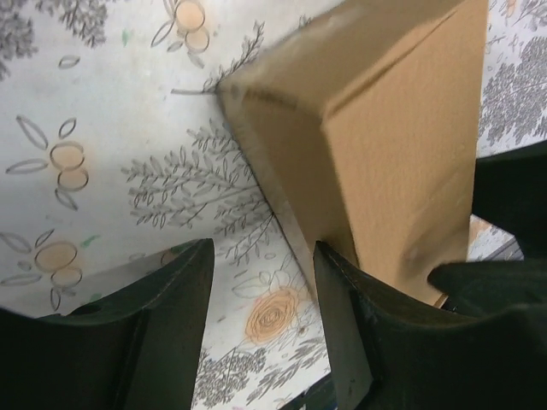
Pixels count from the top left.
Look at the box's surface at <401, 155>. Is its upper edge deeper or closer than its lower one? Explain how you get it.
Normal (right, down, forward): [0.62, 0.37, -0.69]
Result: closer
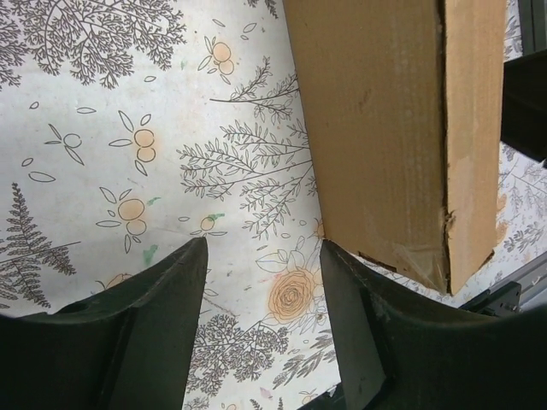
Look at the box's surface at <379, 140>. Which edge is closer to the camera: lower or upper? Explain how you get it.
Normal (right, down, forward): [-0.83, 0.38, -0.42]
Result: the upper edge
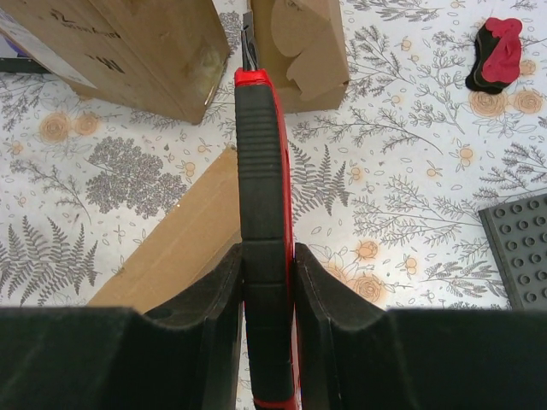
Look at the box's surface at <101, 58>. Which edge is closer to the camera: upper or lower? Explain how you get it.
Normal (right, down, forward): [-0.29, 0.95, -0.12]
Result: the upper edge
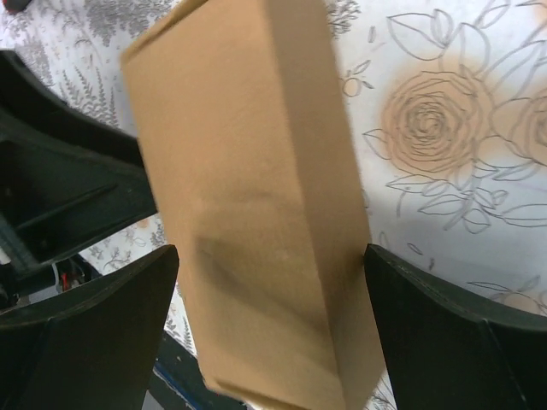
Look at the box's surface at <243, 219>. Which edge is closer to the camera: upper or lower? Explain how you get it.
Normal (right, down, forward): [-0.60, 0.22, -0.77]
Result: the upper edge
